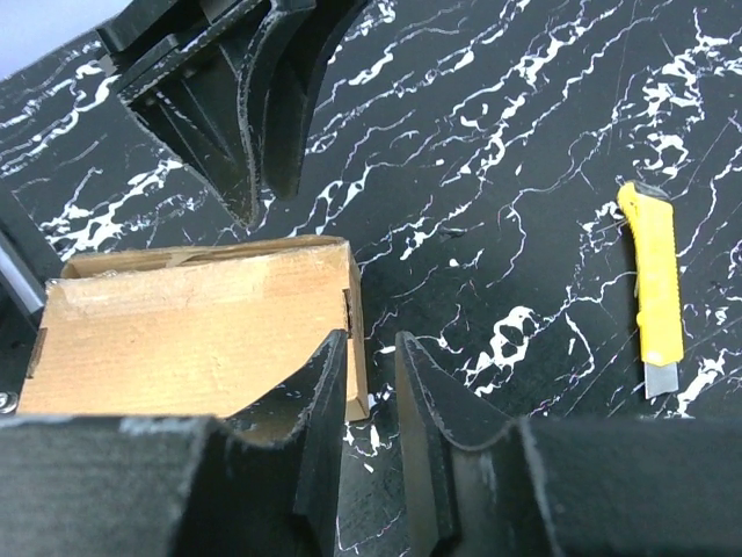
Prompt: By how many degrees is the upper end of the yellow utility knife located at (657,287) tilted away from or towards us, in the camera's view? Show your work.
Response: Ends: upper (646,178); lower (667,399)
Axis, lower to upper (right, down, forward): (0.17, -0.90, 0.41)
Result: 26 deg away

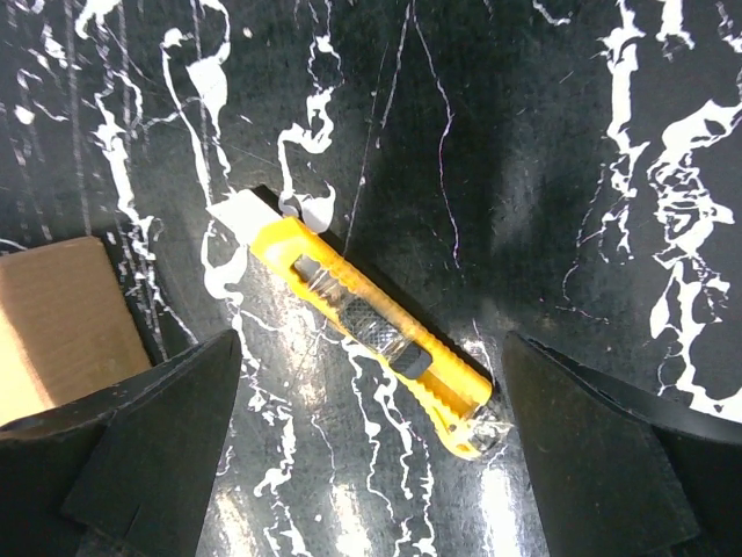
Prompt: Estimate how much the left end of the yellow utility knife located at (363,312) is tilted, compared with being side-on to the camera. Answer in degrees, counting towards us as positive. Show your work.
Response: Ends: left (224,191); right (505,435)
Axis, right to left (right, down, forward): (-0.75, -0.66, -0.08)
Result: 8

